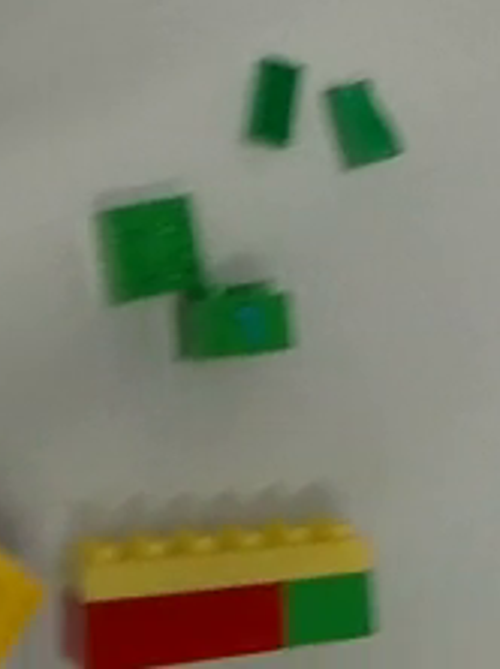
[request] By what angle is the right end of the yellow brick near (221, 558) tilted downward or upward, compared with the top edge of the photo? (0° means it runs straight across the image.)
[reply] up by 6 deg
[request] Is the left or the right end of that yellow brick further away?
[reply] right
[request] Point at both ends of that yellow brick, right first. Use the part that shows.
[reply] (370, 542) and (70, 574)
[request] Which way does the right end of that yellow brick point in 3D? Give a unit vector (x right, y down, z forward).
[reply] x=0.92, y=-0.03, z=0.39
